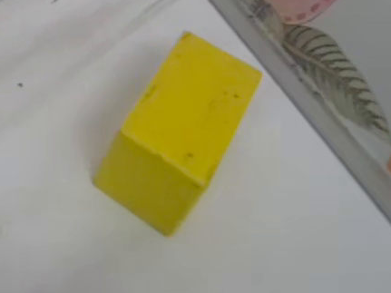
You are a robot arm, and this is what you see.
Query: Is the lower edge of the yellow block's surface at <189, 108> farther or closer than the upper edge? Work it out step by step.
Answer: Normal (right, down, forward): [0.40, -0.58, -0.71]
Result: closer
